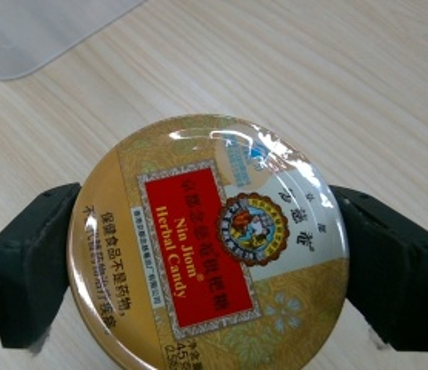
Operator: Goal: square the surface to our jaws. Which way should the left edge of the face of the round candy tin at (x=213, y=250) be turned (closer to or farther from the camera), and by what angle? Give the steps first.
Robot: Normal (right, down, forward): x=0.15, y=-0.28, z=-0.95
Line between the fingertips: x=0.99, y=0.01, z=0.13
Result: Turn it farther from the camera by 1°.
